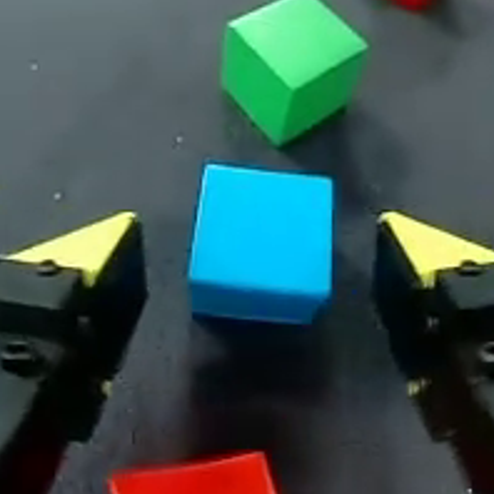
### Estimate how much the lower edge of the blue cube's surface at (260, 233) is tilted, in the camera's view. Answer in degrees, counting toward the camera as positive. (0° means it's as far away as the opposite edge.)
20

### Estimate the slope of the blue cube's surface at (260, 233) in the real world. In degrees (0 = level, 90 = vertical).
4 degrees.

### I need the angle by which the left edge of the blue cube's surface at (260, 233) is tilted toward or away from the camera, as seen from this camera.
2 degrees toward the camera.

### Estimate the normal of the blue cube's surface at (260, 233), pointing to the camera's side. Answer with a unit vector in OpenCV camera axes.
(0.02, -0.31, -0.95)

